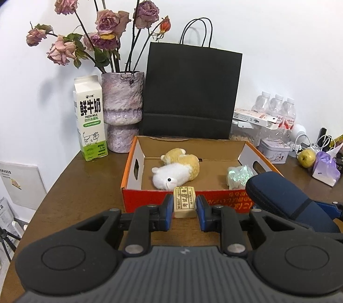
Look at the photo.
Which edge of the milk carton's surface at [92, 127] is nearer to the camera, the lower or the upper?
The upper edge.
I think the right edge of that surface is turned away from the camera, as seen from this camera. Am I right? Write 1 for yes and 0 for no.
1
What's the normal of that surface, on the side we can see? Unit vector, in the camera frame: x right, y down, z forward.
[0.63, 0.37, -0.69]
